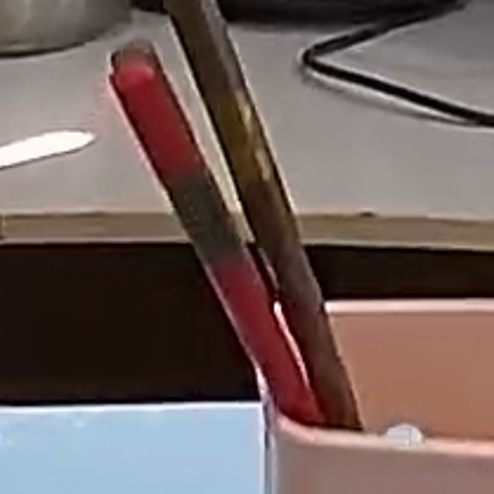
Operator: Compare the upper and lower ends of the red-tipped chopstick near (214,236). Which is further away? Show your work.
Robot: Ends: upper (121,47); lower (306,427)
Axis, lower to upper (right, down, forward): [-0.34, -0.74, -0.58]
Result: The lower end
